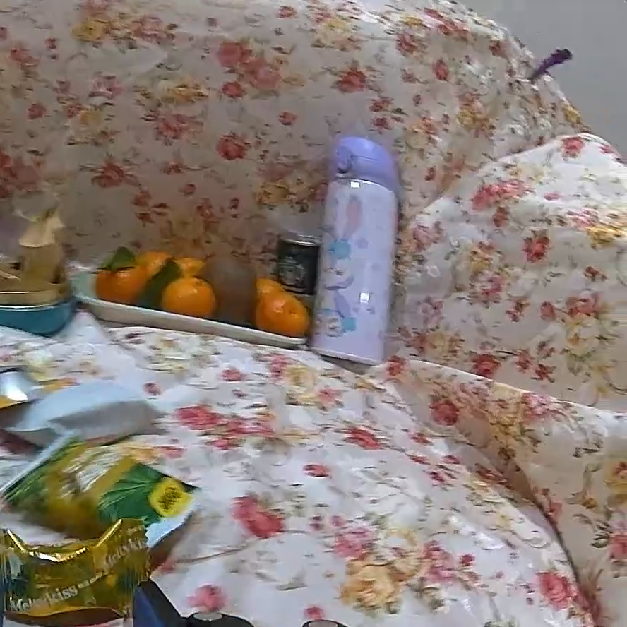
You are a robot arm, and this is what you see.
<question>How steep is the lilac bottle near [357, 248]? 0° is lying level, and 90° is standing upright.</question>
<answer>69°</answer>
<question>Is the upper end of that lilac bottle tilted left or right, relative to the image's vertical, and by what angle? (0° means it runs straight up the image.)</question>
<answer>5° right</answer>
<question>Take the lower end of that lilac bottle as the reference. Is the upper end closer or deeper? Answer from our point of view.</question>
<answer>deeper</answer>
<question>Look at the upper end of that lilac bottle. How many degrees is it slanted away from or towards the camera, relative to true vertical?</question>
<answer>19° away from the camera</answer>
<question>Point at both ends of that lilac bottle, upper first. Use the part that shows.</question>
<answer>[362, 136] and [344, 361]</answer>
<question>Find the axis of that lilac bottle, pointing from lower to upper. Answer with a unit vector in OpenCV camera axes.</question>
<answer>x=0.16, y=-0.98, z=0.09</answer>
